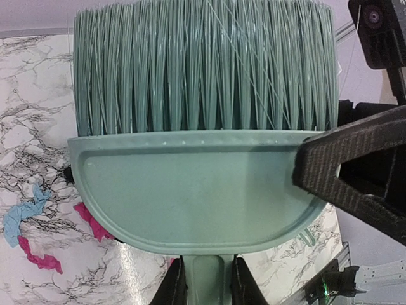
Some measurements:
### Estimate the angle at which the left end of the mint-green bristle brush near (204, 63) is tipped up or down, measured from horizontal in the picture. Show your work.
Ends: left (68, 80); right (341, 71)
Result: down by 2 degrees

